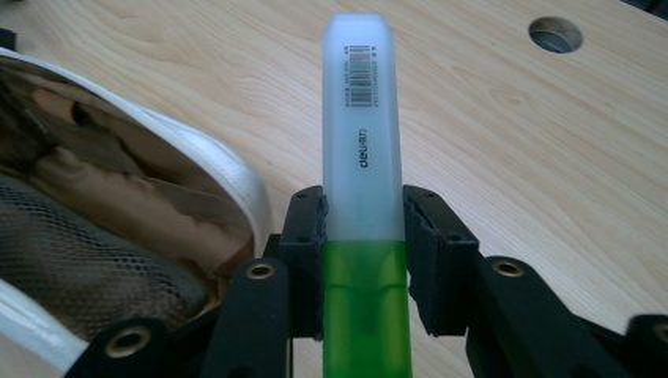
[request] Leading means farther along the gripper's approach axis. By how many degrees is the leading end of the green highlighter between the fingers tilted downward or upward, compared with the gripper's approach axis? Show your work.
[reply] Ends: upper x=354, y=13; lower x=373, y=377
Axis, lower to upper (right, down, forward): x=-0.03, y=-0.97, z=0.26
Fingers: x=-0.01, y=-0.31, z=0.95
Result: 57° up
